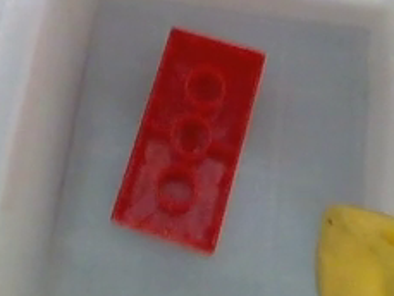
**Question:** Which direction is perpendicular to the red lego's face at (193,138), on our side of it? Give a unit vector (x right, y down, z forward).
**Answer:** (0.02, -0.11, -0.99)

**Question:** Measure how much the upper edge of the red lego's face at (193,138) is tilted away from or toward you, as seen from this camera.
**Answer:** 7° away from me

